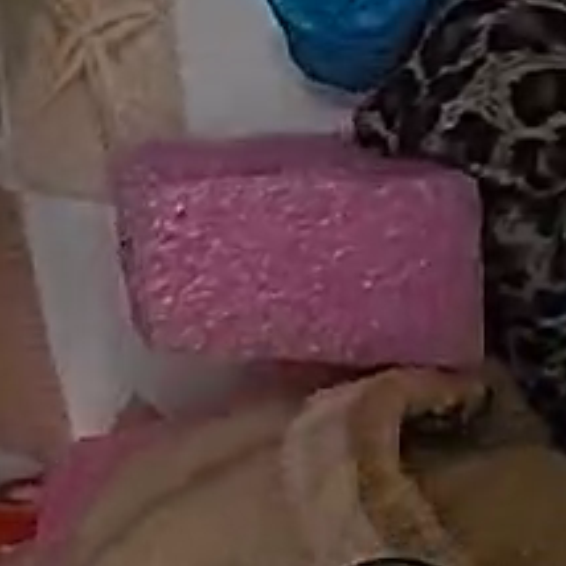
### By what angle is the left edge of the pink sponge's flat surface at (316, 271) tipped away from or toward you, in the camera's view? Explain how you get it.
Normal (right, down, forward): [0.11, 0.20, -0.97]
Result: 7 degrees toward me

